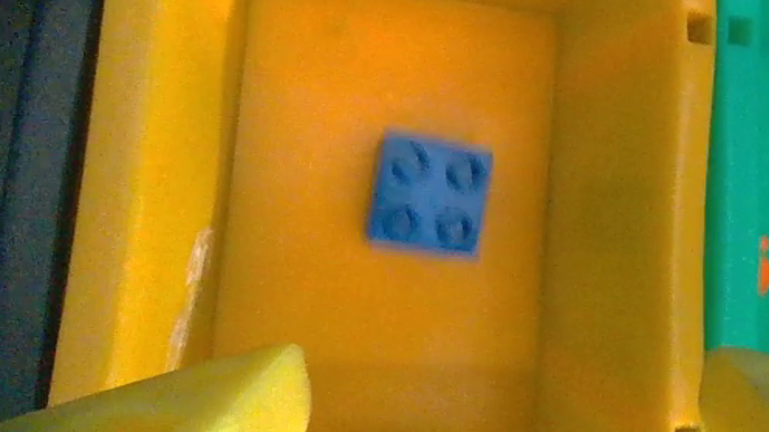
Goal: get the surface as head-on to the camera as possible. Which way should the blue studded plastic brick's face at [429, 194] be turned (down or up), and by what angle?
turn it up by 6°

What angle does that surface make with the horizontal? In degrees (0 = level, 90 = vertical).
8°

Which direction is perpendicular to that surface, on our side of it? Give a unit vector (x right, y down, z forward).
x=0.00, y=0.13, z=-0.99

